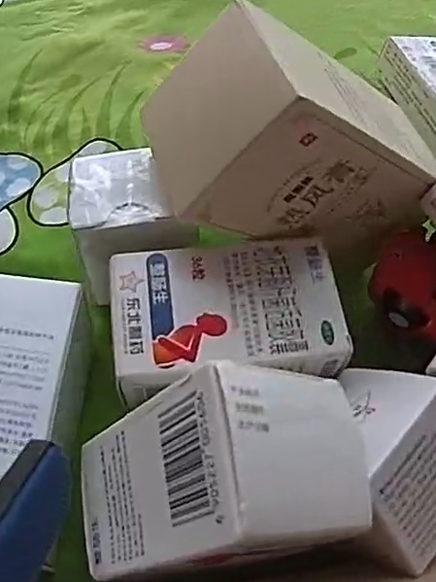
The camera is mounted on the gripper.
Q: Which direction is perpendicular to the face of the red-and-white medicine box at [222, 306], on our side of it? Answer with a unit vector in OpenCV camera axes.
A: (0.05, -0.48, -0.88)
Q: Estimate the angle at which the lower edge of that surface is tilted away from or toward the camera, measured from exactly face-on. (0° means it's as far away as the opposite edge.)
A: 27° toward the camera
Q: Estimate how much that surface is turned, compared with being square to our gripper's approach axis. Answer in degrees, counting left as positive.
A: -9
